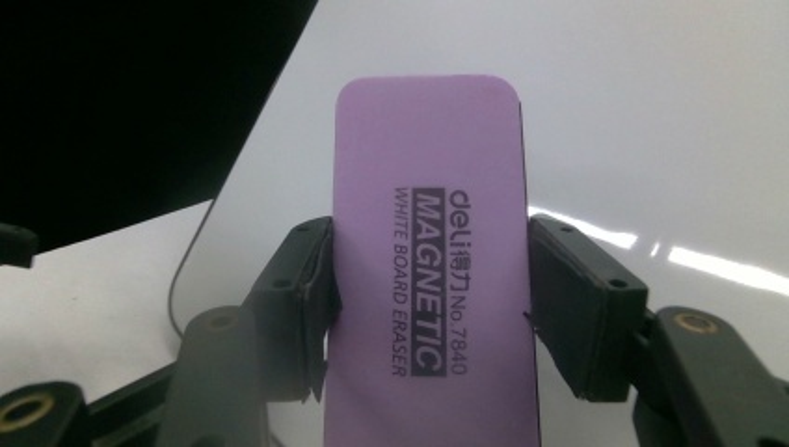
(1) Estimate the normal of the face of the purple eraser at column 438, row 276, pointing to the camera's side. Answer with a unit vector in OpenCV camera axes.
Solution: (-0.04, -0.13, -0.99)
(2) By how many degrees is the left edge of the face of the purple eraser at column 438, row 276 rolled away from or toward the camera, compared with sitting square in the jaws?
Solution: 3 deg away
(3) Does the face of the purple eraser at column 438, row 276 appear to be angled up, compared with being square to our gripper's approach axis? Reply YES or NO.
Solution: YES
